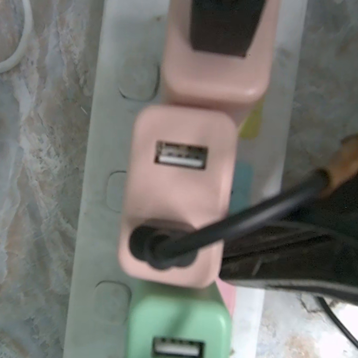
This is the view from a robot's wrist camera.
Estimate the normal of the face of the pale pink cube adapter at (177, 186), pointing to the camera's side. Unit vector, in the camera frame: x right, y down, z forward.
(-0.02, -0.06, -1.00)
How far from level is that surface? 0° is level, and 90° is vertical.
2°
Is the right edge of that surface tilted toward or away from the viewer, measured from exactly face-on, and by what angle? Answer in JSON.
{"direction": "toward", "degrees": 2}
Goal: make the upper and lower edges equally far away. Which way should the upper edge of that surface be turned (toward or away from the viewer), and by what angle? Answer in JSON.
{"turn": "toward", "degrees": 2}
